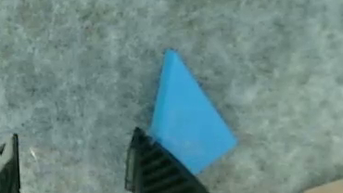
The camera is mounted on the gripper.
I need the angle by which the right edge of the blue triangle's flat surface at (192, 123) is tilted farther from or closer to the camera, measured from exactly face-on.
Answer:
farther from the camera by 21°
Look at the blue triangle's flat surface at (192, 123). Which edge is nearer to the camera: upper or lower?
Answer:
the upper edge
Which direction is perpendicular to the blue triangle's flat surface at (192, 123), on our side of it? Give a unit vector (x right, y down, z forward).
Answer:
(0.30, 0.28, -0.91)
